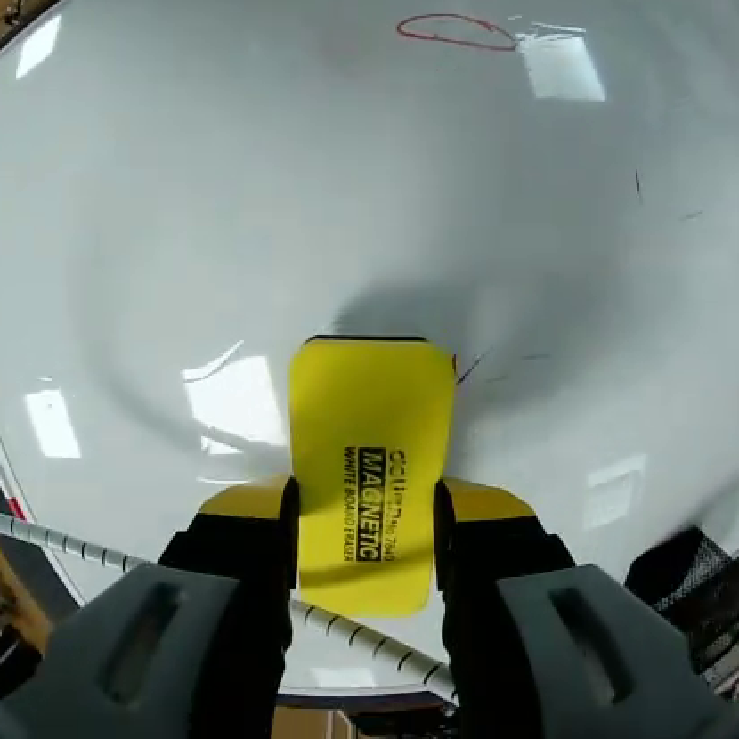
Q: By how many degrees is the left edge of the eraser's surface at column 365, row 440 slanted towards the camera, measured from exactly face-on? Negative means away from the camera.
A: -1
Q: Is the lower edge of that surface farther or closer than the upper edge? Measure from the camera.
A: farther
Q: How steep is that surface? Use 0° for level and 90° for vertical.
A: 6°
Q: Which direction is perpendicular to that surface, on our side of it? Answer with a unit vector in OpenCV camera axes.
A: (-0.01, 0.14, -0.99)
